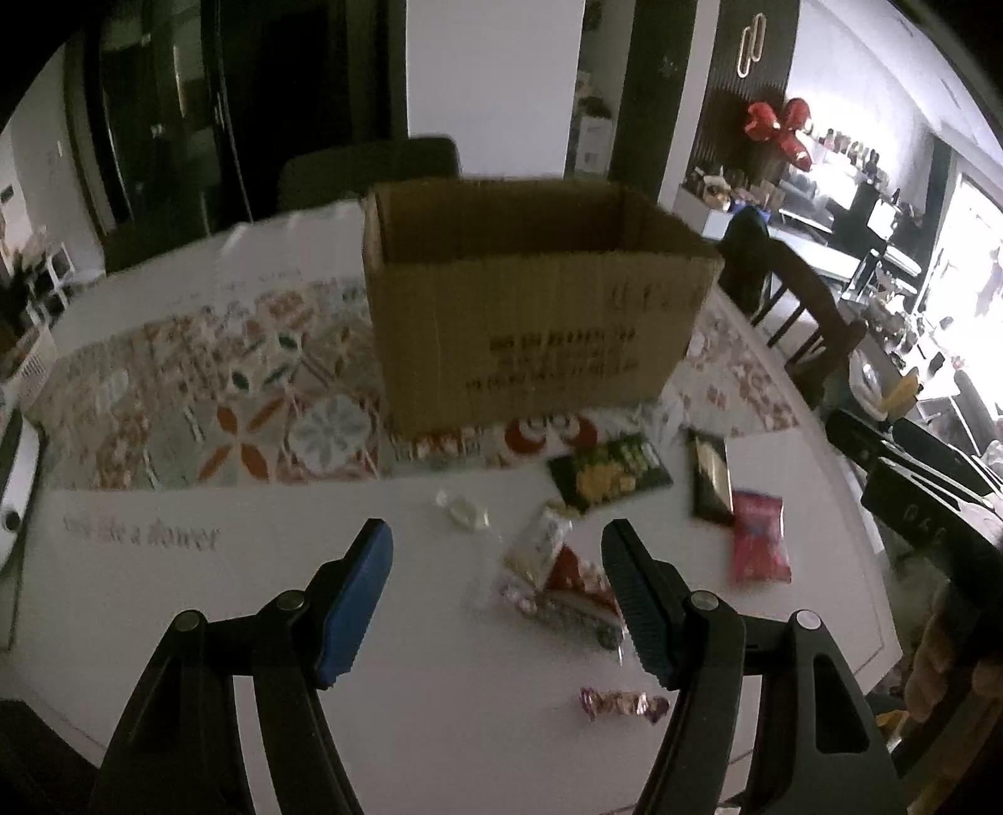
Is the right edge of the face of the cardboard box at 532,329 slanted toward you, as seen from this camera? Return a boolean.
False
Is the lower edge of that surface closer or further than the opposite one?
Further
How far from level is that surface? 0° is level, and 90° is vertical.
89 degrees
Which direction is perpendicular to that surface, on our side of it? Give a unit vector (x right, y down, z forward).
(0.23, 0.78, -0.58)
